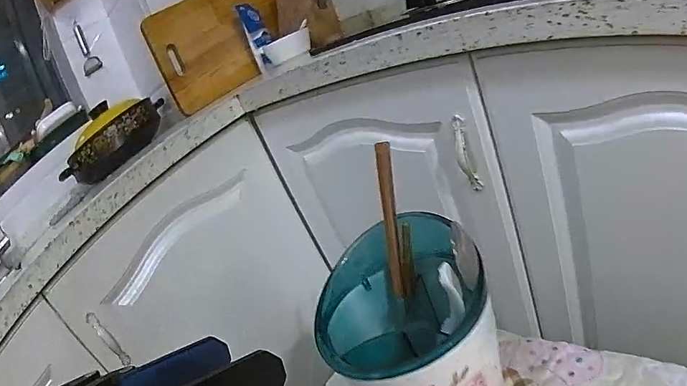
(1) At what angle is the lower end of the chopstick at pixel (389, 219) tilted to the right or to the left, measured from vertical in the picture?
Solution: 6° right
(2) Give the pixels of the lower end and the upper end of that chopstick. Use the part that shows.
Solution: (399, 298) and (381, 141)
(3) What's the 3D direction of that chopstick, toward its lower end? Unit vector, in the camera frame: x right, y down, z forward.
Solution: (0.14, 0.99, 0.05)
